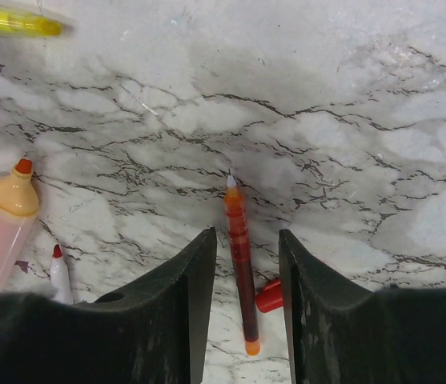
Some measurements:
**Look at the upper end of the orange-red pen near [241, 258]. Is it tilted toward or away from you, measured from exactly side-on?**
toward

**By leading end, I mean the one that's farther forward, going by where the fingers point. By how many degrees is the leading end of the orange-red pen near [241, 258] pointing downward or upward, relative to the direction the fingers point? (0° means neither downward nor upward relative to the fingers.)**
68° up

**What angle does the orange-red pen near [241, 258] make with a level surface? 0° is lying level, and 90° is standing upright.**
1°

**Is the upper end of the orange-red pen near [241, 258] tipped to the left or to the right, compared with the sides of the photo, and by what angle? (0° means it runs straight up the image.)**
8° left

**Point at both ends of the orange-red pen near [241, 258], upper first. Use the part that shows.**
[229, 171] and [254, 354]

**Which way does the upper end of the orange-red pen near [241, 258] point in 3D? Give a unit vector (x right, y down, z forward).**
[-0.13, -0.88, -0.45]

